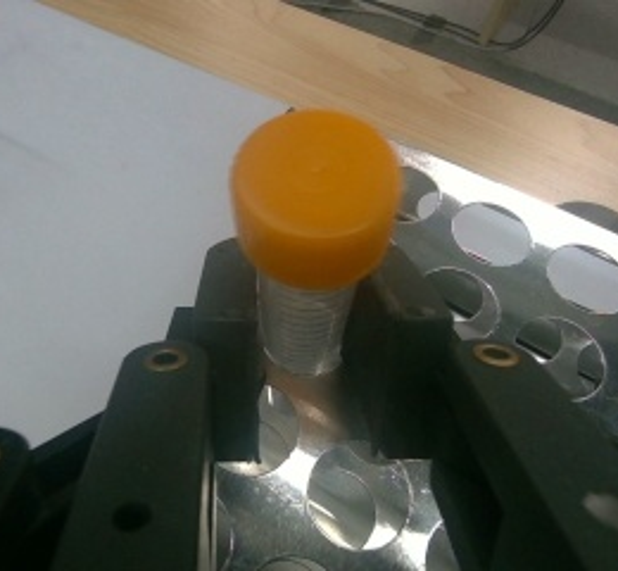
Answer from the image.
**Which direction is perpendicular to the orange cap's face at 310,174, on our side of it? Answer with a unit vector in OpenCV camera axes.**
[0.02, -0.39, -0.92]

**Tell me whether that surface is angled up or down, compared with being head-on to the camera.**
up

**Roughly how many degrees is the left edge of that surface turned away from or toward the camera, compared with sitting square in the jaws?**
4° away from the camera

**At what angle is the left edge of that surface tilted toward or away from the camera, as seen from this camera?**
1° toward the camera

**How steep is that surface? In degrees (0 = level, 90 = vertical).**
8°

